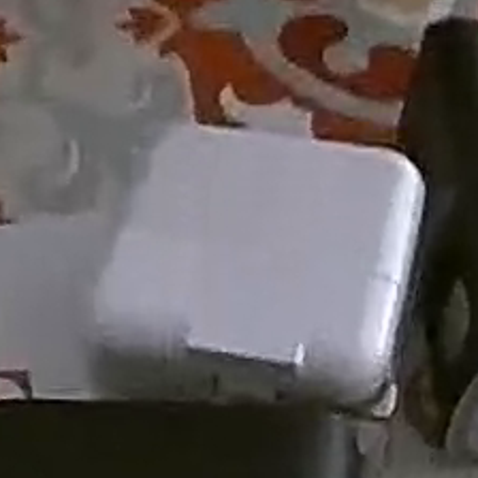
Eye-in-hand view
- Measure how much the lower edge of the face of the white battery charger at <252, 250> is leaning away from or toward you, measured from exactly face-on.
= Toward by 40 degrees.
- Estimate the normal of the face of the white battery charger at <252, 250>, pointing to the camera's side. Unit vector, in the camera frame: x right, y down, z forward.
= x=-0.05, y=-0.65, z=-0.76
